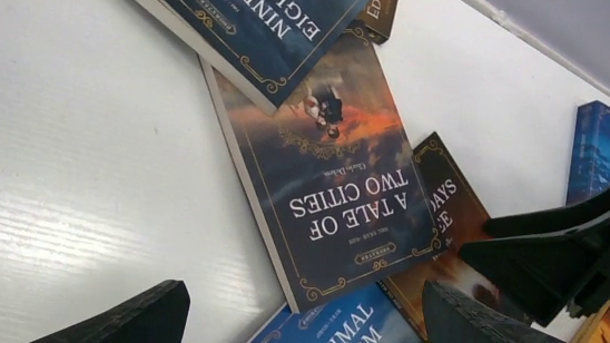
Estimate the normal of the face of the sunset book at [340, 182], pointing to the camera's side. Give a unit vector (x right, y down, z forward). x=0.39, y=-0.33, z=-0.86
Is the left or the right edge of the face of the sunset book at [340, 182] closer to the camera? left
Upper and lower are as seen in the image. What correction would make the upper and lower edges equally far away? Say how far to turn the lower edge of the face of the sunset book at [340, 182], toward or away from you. turn it 20° away from me
